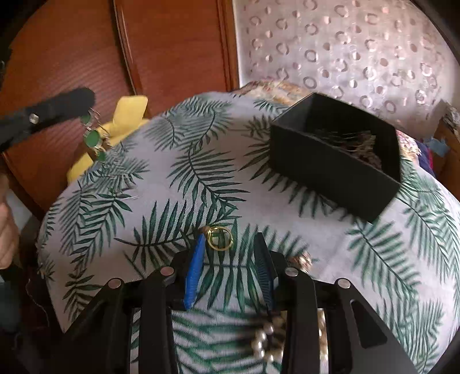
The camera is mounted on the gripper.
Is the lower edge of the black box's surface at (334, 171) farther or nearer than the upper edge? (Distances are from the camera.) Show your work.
Normal (right, down, forward): x=-0.65, y=0.61, z=-0.44
Result: farther
